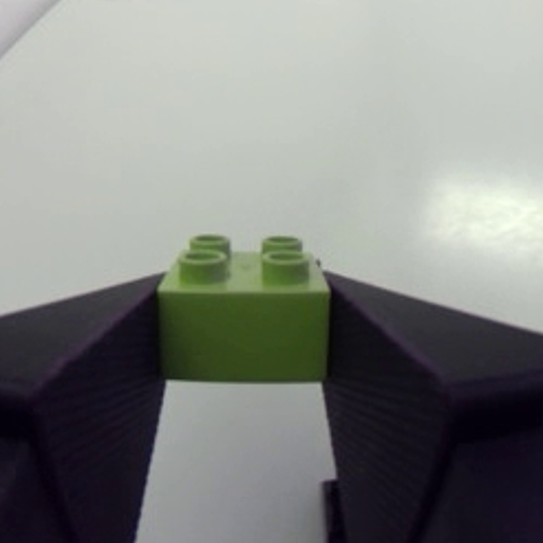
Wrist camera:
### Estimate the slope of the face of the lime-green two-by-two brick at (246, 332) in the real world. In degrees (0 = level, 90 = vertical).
50 degrees

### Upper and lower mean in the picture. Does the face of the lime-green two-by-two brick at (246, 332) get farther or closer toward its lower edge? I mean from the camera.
Farther

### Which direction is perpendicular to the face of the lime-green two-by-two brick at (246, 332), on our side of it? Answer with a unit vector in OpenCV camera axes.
[0.04, 0.30, -0.95]

